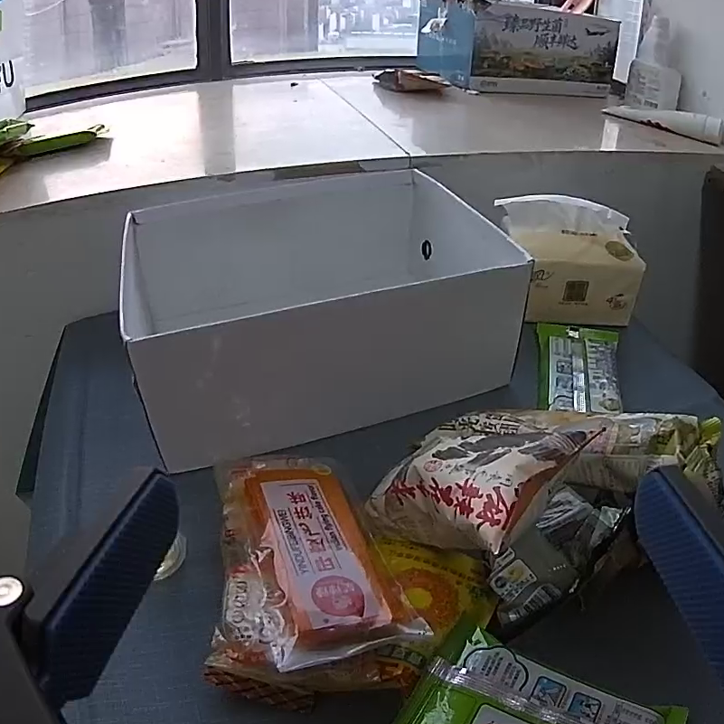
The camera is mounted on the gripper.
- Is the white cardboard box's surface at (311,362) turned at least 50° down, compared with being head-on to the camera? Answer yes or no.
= No
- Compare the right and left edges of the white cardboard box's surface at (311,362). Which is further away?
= The right edge
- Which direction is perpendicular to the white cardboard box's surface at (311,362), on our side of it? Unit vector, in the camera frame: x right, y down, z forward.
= [0.35, 0.59, -0.73]
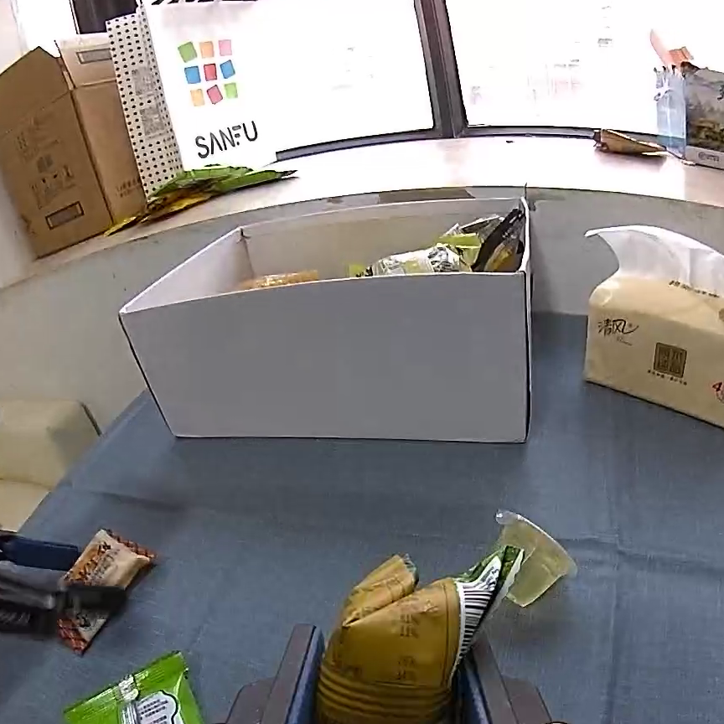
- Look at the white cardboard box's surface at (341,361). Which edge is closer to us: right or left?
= The right edge
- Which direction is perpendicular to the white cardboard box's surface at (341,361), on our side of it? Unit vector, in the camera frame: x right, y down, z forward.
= [-0.27, 0.51, -0.82]
